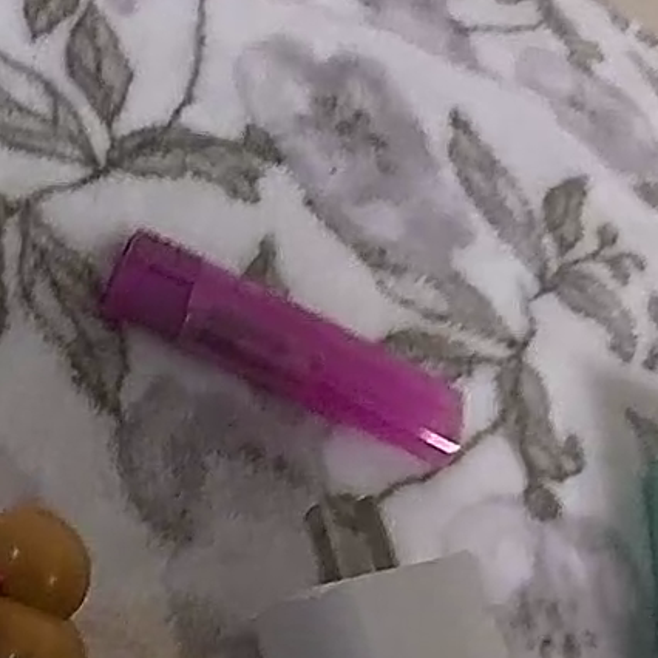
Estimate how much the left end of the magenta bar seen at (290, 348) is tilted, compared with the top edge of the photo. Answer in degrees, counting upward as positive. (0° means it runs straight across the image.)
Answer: 26
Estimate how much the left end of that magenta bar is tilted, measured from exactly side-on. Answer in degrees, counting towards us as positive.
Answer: 20
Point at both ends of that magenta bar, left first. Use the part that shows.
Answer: (114, 265) and (463, 438)
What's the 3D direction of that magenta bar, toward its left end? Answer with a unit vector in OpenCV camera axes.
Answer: x=-0.83, y=-0.43, z=-0.35
